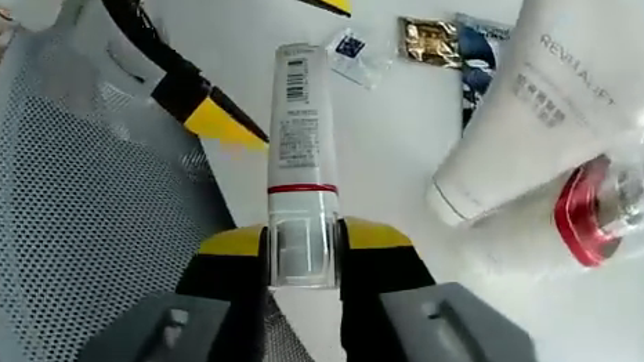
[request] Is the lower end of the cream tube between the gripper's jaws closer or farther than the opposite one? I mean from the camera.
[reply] Closer
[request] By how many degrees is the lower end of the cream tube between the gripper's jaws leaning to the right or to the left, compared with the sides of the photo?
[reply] To the right by 1 degree
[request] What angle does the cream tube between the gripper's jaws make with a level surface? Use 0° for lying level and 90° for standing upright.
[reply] 1 degree
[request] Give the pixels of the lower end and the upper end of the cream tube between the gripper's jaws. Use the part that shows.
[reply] 304,287 and 300,44
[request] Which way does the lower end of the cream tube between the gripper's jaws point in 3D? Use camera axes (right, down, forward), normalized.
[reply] (0.04, 0.97, -0.26)
